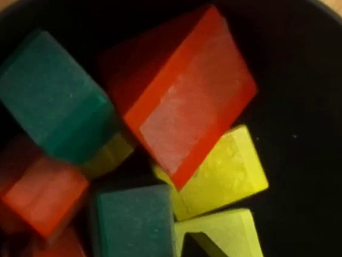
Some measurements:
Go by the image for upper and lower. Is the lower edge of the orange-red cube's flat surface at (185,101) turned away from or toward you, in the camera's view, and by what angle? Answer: 4 deg away
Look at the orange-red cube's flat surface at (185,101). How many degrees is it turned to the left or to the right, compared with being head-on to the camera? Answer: 41 deg right
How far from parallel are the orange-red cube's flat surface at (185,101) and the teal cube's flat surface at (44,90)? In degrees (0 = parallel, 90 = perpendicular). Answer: 33 deg
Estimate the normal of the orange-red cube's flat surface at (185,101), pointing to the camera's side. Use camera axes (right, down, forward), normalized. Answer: x=0.64, y=0.10, z=-0.76
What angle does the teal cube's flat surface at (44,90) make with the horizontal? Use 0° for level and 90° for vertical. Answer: 13 deg
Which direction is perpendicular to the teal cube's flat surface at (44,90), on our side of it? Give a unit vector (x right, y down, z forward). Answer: x=0.13, y=0.01, z=-0.99
